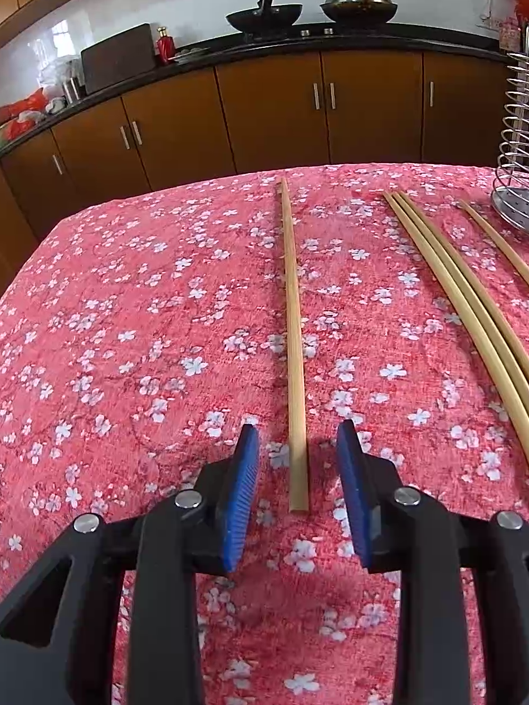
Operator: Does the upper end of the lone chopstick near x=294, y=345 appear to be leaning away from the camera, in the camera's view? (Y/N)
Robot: Y
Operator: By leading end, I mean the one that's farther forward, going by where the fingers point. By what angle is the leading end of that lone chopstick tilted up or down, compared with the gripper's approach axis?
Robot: up by 35°
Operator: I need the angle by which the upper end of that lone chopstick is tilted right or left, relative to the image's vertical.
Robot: left by 3°
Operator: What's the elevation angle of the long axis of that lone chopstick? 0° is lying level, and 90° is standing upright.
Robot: 0°
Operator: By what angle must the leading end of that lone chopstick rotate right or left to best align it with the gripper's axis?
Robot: turn it right by 3°
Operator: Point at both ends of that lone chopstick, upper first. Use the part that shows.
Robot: x=286, y=178 and x=302, y=512
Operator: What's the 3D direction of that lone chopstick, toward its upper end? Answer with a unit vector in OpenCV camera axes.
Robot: [0.02, -0.78, 0.62]
